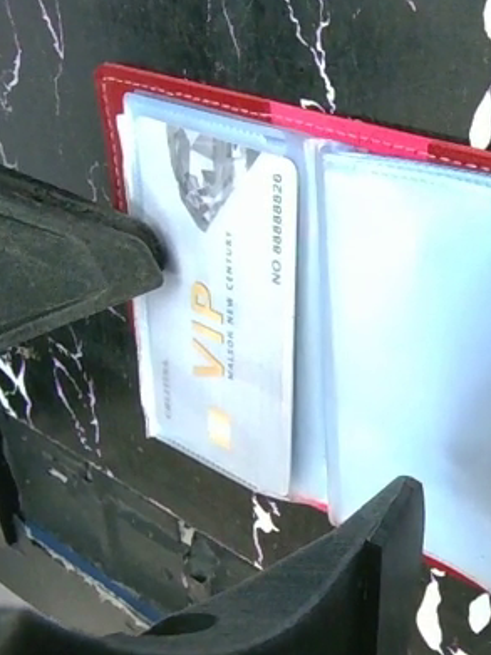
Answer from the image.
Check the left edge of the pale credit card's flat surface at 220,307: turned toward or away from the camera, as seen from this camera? away from the camera
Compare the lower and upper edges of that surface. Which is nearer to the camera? the upper edge
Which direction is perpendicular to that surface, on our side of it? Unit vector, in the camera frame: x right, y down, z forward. (-0.74, 0.28, -0.61)
